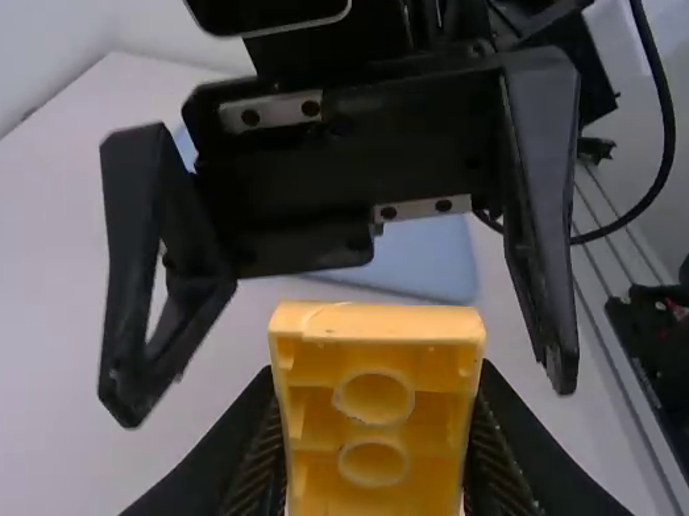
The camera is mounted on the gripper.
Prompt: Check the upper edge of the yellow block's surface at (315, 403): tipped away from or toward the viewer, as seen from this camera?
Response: Toward the viewer.

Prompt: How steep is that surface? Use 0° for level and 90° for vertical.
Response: 79°.

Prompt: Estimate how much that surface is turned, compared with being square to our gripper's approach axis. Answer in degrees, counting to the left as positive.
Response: 3

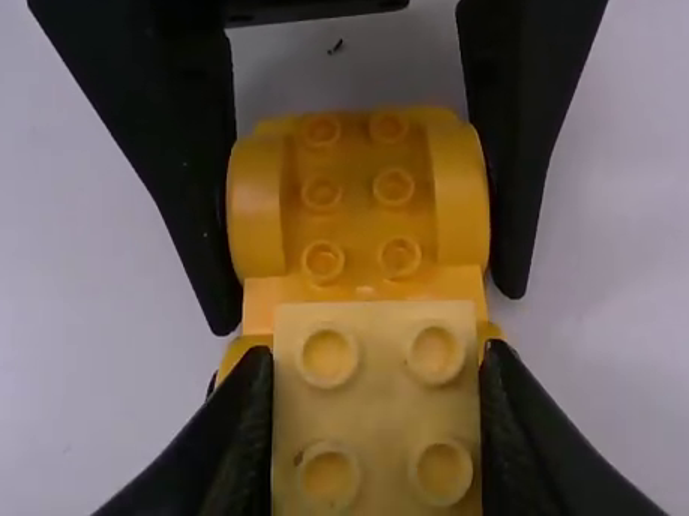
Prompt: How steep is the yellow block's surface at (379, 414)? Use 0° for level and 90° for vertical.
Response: 12°.

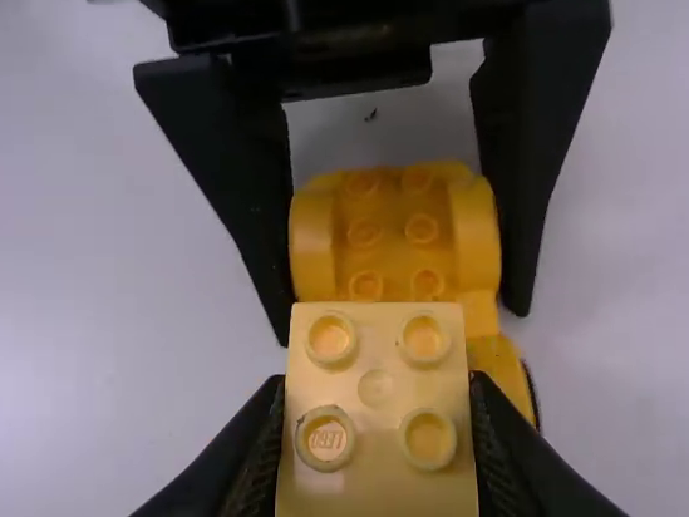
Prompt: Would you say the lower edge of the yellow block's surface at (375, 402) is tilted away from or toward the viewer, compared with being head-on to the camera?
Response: Toward the viewer.

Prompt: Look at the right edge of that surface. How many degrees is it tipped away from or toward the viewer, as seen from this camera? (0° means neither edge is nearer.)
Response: Toward the viewer by 1°.

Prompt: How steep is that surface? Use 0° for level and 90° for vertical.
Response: 7°.

